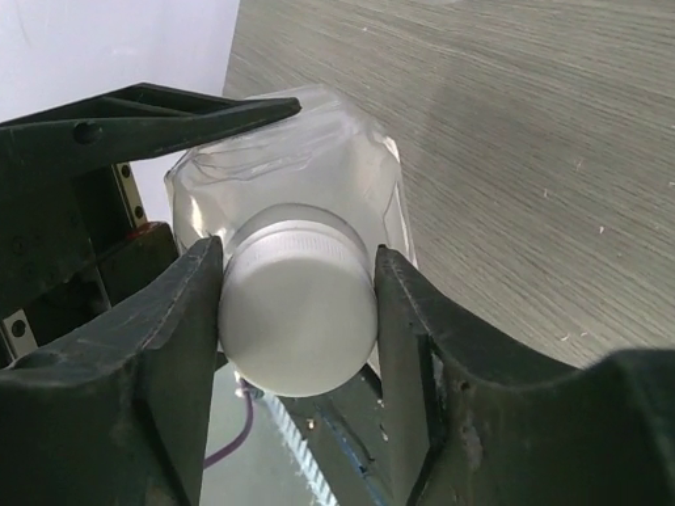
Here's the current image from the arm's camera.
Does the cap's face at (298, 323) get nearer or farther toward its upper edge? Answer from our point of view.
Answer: nearer
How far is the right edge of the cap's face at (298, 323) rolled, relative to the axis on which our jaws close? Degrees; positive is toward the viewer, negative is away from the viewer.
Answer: -2
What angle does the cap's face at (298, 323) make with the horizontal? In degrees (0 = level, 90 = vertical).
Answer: 63°
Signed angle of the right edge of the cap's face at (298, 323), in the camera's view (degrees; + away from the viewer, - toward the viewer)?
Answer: 0
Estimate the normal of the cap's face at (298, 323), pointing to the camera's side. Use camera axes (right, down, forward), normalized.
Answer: [0.07, 0.26, -0.96]
